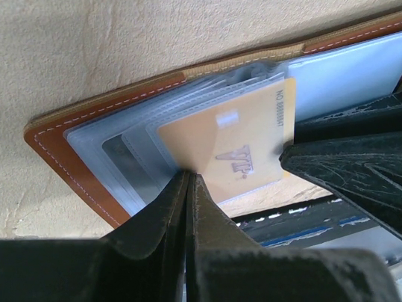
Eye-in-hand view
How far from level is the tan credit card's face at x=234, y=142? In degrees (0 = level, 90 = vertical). 2°
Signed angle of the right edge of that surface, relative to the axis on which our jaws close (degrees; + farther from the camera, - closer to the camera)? 17
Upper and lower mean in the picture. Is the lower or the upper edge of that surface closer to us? the upper edge
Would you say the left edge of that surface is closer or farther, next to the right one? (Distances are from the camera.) closer
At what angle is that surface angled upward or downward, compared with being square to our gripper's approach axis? 2° downward
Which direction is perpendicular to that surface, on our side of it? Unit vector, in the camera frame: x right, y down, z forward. (0.29, 0.78, -0.56)
